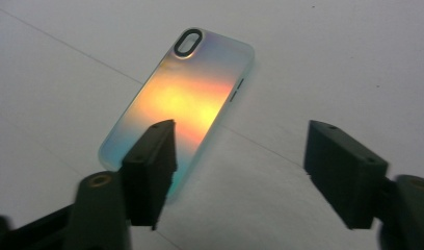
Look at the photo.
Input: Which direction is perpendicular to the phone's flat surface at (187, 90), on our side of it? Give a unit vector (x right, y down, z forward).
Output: (-0.13, -0.31, -0.94)
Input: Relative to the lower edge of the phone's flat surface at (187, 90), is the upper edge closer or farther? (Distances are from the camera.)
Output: Farther
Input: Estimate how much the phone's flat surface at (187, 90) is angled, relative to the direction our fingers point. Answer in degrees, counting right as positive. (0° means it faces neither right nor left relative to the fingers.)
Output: -8
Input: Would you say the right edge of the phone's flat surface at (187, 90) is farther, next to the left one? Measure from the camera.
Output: No
